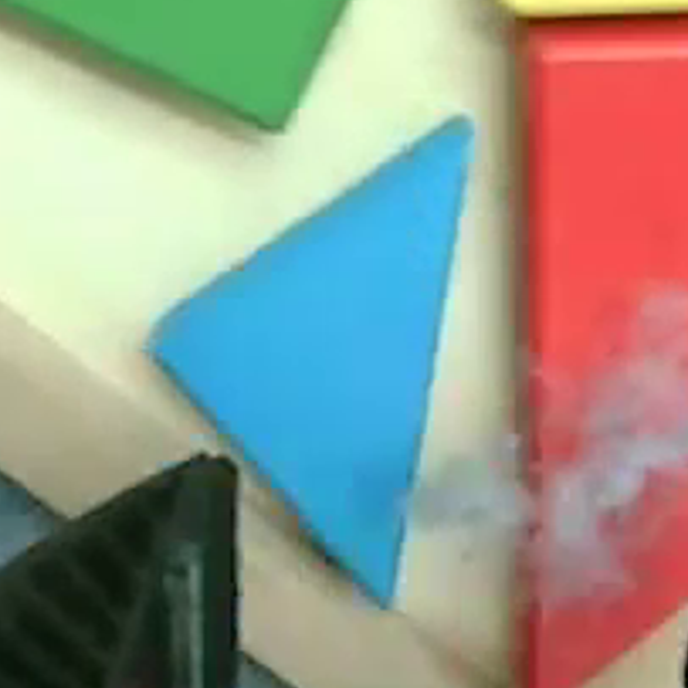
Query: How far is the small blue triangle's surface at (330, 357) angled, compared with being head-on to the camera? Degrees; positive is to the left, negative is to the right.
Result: 2
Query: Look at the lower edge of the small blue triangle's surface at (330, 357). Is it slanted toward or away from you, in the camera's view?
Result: Away
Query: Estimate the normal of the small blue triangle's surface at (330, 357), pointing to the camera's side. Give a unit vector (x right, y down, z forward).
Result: [-0.02, 0.46, -0.89]
